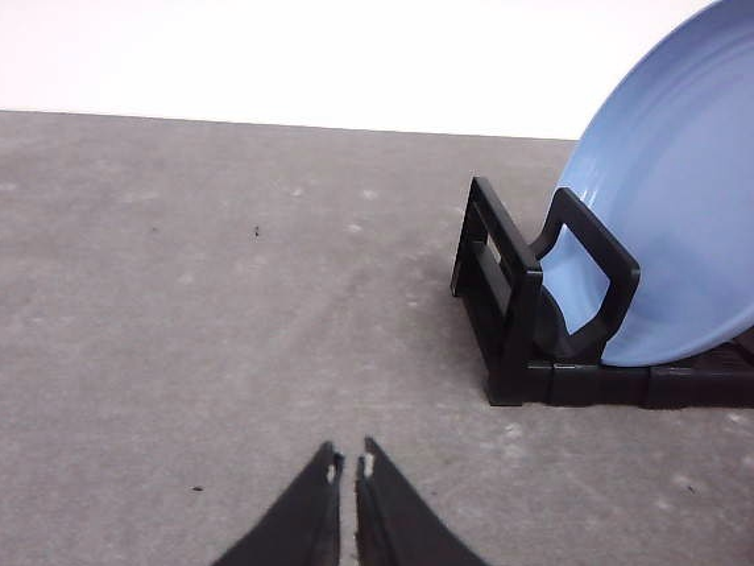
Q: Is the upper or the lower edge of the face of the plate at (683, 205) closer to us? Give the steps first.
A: Normal (right, down, forward): [-0.89, -0.34, -0.29]
Result: The lower edge
